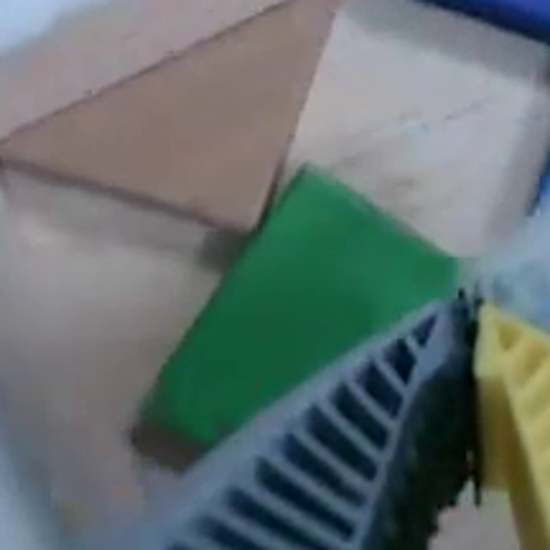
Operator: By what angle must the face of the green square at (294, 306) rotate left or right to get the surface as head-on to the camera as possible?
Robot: turn it right by 5°
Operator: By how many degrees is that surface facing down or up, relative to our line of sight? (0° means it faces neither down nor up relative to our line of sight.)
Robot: 0°
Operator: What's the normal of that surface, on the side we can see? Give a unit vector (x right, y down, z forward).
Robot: x=-0.11, y=-0.03, z=-0.99
